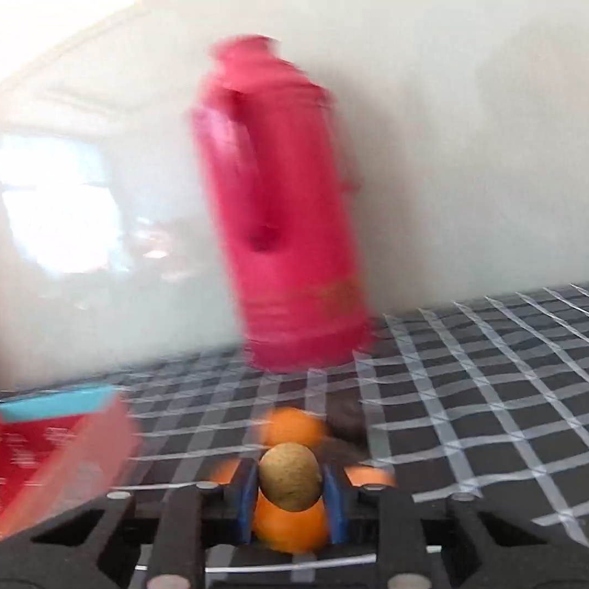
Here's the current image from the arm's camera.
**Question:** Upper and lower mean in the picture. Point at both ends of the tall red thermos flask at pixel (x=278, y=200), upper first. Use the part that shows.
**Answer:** (x=238, y=37) and (x=316, y=368)

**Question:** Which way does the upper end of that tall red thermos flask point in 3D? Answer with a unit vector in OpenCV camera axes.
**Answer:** x=-0.21, y=-0.94, z=-0.26

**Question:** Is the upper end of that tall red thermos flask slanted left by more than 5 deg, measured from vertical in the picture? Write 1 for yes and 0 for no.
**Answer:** 1

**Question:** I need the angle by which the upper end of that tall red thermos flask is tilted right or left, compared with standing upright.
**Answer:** 0 deg

